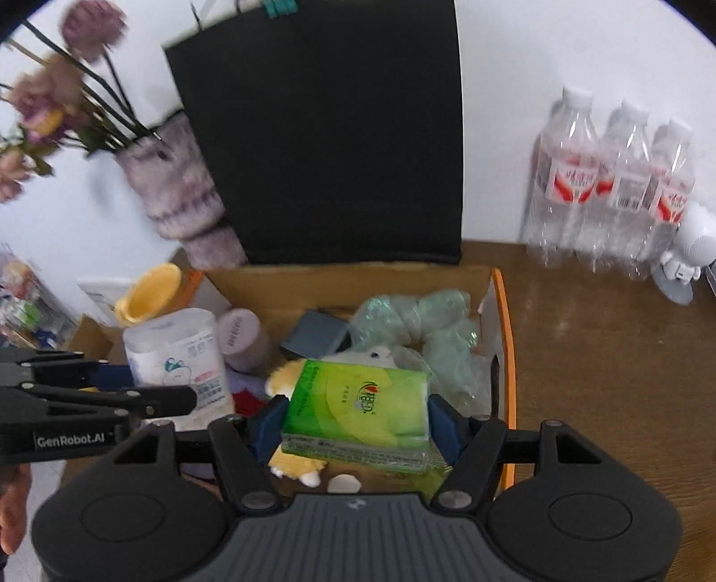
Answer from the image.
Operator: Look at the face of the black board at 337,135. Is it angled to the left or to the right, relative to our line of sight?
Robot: to the left
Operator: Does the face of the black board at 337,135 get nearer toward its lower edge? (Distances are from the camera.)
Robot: no
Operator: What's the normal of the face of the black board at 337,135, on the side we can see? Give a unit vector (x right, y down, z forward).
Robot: (-0.26, 0.74, -0.62)
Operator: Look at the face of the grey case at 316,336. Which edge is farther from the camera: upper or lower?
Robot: the upper edge
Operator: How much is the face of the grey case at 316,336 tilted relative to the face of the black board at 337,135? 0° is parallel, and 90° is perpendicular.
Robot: 90°
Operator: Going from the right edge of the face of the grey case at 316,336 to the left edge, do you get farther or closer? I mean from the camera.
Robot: farther
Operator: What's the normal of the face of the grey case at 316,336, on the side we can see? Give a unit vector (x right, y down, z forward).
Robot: (-0.17, -0.67, -0.72)
